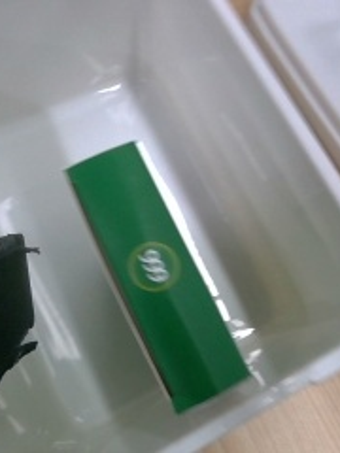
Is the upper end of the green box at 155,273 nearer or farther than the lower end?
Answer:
farther
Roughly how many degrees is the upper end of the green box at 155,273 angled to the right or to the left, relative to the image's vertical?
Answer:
left by 25 degrees
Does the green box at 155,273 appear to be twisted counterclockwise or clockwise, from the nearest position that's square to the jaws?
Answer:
CCW
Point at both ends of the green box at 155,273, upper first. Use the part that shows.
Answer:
100,154 and 212,396
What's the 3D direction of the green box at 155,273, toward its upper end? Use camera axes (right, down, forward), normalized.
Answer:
(-0.42, -0.88, 0.23)
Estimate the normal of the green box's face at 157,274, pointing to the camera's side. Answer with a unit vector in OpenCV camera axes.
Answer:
(-0.02, -0.25, -0.97)
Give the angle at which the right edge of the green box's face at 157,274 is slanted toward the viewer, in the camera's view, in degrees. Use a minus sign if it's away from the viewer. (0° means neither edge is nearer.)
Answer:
3
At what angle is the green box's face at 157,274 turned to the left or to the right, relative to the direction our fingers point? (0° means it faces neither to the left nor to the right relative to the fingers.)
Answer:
right by 2 degrees
